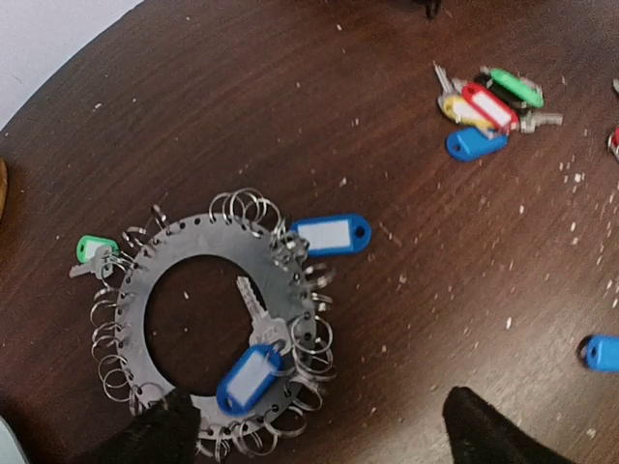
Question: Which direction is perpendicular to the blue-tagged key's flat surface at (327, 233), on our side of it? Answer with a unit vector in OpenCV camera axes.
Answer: x=-0.23, y=-0.29, z=-0.93

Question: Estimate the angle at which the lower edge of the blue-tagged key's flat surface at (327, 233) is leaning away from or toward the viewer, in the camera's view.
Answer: Toward by 17°.

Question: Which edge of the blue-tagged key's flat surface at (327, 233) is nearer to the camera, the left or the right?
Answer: Right.

